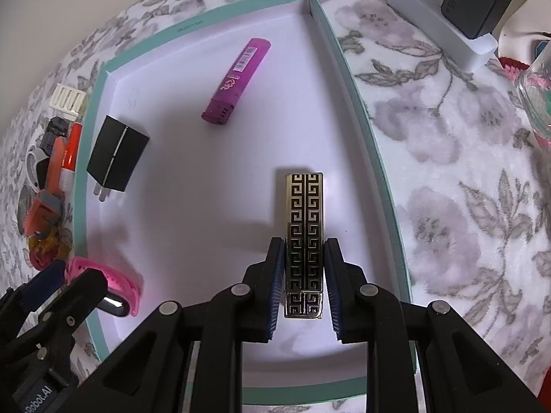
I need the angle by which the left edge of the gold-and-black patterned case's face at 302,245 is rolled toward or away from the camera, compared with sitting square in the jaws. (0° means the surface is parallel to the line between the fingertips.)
1° away
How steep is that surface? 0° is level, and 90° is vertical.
4°
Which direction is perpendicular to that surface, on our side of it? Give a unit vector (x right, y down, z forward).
(-0.12, -0.14, -0.98)
